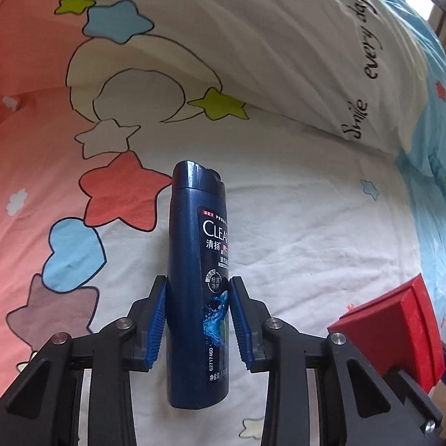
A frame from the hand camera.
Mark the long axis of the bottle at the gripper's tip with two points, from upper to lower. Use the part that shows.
(198, 161) and (195, 409)

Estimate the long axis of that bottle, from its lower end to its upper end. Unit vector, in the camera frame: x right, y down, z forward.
[-0.02, -0.94, 0.35]

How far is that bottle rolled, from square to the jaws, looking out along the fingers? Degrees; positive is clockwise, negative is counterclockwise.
1

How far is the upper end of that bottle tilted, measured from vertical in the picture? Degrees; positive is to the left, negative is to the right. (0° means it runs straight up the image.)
-1

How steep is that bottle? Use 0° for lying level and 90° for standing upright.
1 degree

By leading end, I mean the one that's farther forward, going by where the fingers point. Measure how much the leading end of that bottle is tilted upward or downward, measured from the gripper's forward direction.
55 degrees up

